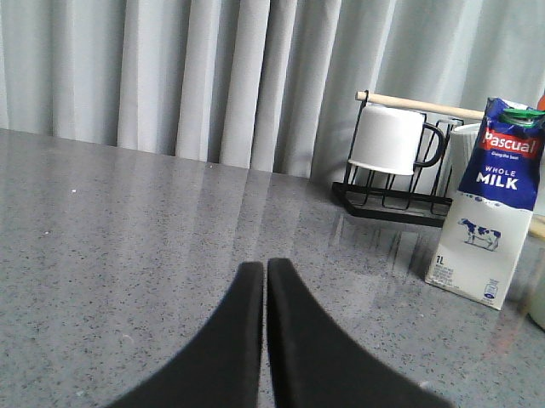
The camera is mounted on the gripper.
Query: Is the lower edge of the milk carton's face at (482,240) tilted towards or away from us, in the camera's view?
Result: Away from us
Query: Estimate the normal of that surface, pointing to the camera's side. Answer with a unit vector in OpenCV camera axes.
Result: x=-0.47, y=0.26, z=-0.85
